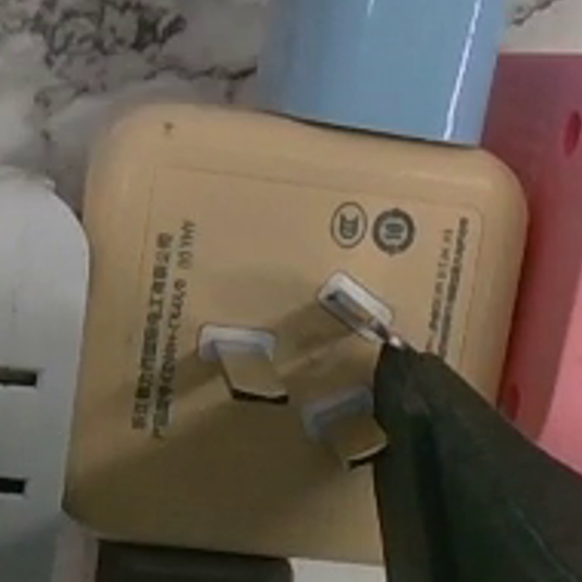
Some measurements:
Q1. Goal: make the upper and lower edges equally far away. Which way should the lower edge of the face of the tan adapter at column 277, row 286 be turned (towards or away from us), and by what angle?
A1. turn it 9° towards us

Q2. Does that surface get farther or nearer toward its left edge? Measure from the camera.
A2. nearer

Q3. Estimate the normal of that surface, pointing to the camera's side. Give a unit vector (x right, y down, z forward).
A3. [0.19, 0.16, -0.97]

